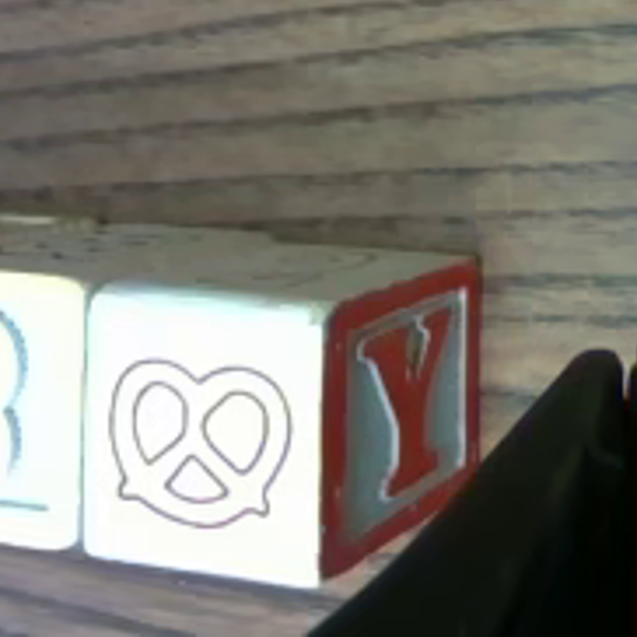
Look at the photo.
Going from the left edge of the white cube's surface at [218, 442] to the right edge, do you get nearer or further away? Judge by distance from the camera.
nearer
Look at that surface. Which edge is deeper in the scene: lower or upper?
lower
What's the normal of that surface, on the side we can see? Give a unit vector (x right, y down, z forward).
(-0.61, 0.19, -0.77)
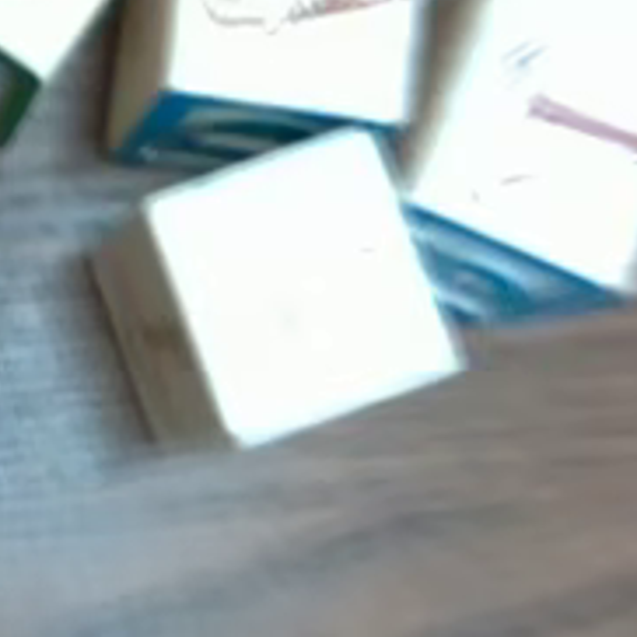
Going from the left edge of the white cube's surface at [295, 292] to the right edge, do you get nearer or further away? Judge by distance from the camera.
further away
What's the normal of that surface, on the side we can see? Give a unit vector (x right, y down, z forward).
(0.40, -0.13, -0.91)
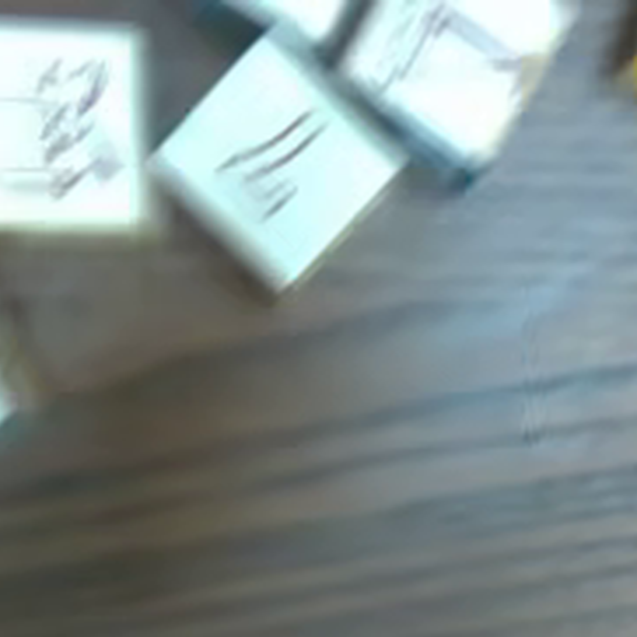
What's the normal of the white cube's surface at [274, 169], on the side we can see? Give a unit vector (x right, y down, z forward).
(-0.02, 0.01, -1.00)
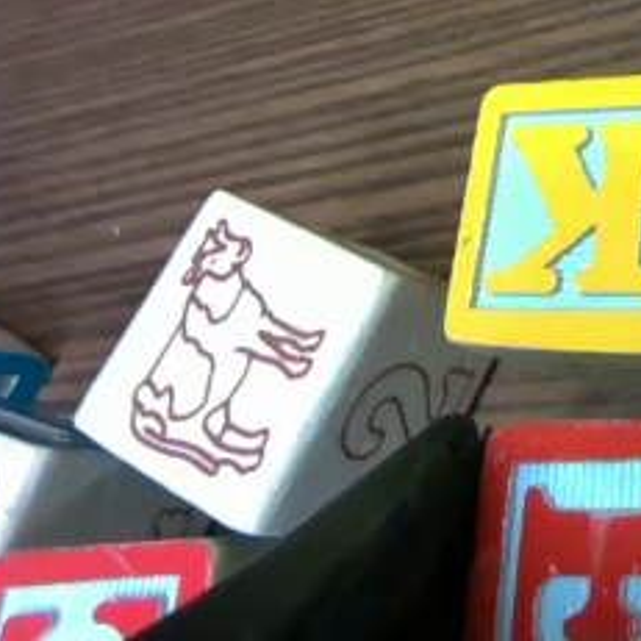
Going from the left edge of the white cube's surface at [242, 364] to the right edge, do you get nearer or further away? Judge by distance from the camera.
nearer
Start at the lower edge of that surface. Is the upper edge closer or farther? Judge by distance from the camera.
farther
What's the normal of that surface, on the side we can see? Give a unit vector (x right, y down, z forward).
(-0.60, -0.20, -0.77)
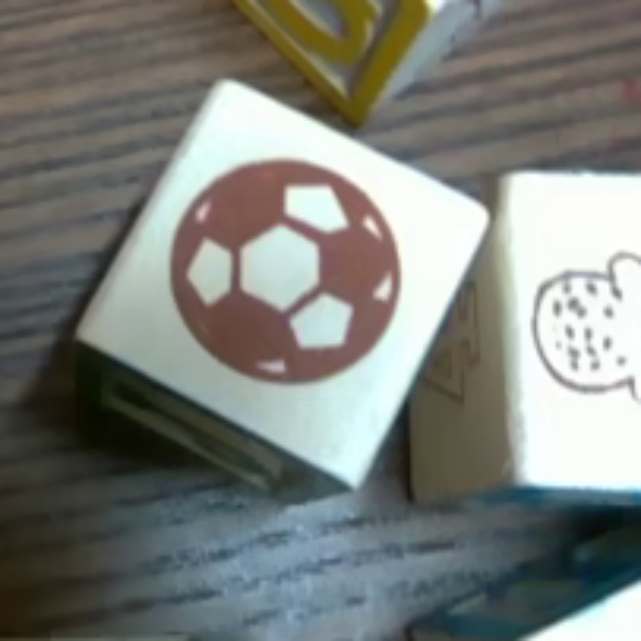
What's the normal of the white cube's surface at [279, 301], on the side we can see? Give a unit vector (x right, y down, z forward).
(0.21, -0.22, -0.95)
